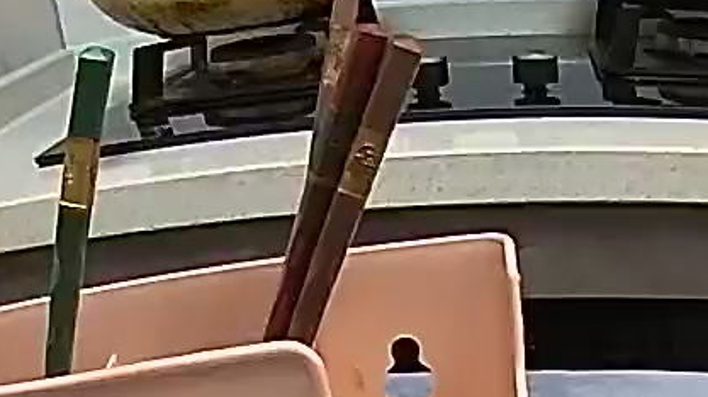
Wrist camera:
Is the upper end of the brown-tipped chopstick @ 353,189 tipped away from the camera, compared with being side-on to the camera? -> no
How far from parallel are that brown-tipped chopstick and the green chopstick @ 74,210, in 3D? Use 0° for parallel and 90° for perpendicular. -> 7°
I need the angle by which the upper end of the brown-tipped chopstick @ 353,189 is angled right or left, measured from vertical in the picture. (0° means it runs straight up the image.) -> right by 21°
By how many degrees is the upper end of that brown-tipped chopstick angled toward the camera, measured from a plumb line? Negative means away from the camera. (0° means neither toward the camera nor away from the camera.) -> 7
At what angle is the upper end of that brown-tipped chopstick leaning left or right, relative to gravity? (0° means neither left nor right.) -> right by 26°
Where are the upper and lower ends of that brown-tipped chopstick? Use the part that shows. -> 411,39 and 297,341
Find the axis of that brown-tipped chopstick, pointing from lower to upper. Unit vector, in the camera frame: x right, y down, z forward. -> (0.32, -0.88, -0.34)
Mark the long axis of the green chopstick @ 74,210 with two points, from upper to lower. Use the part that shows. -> 97,46 and 57,376
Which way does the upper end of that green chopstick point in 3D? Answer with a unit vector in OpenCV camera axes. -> (0.25, -0.86, -0.44)
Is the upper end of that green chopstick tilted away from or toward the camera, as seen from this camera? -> toward
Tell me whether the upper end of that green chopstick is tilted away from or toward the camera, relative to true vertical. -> toward
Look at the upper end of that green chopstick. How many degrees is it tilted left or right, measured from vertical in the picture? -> right by 7°
